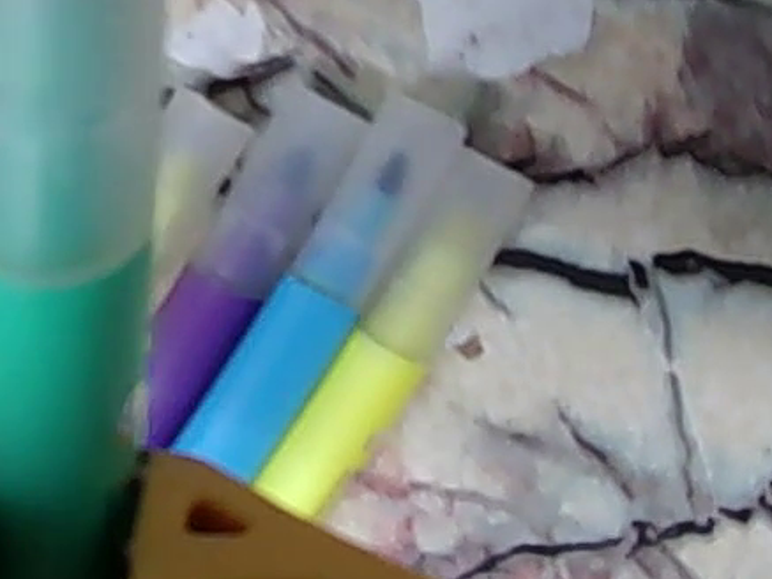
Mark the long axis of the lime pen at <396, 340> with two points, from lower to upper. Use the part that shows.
<283, 508> and <500, 165>
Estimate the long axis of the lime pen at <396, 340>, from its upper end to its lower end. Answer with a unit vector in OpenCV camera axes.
x=-0.50, y=0.86, z=0.09
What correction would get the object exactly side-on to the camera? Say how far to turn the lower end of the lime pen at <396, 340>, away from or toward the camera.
Turn it toward the camera by 7 degrees
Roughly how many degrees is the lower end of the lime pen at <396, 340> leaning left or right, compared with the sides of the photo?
Left by 32 degrees
